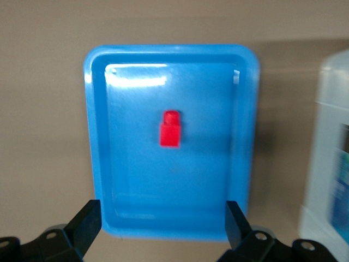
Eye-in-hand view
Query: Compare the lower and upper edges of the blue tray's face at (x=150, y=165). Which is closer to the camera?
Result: the upper edge
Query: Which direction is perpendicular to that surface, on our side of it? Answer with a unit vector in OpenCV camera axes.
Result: x=-0.06, y=0.23, z=-0.97
